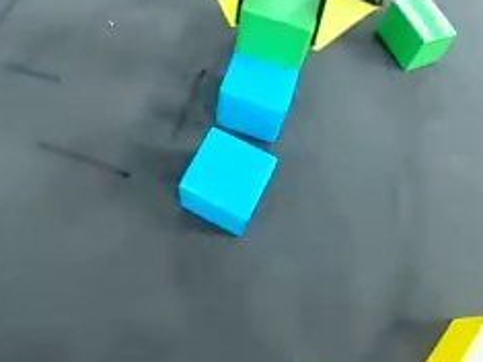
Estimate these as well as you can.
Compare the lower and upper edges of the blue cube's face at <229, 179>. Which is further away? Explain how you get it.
Normal (right, down, forward): [0.11, -0.34, -0.94]
Result: the upper edge
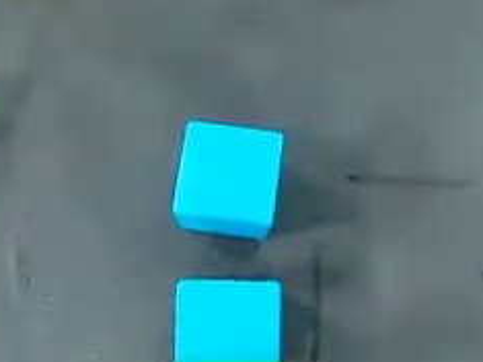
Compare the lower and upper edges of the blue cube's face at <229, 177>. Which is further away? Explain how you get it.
Normal (right, down, forward): [0.01, -0.26, -0.96]
Result: the upper edge
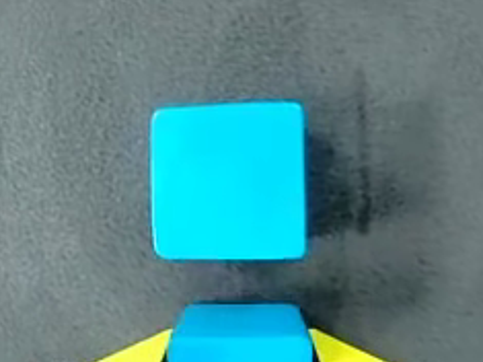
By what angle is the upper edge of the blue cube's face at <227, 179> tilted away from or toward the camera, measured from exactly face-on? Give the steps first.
Normal (right, down, forward): [-0.13, -0.02, -0.99]
Result: away from the camera by 1 degree
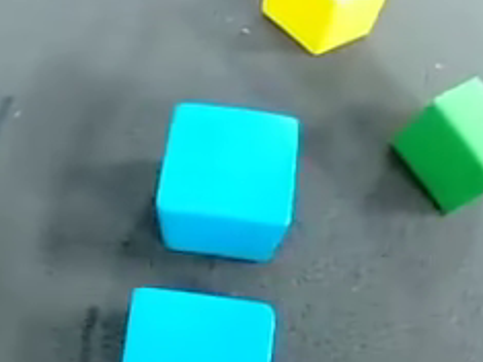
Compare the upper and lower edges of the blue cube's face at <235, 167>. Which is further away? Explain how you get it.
Normal (right, down, forward): [0.12, -0.43, -0.89]
Result: the upper edge
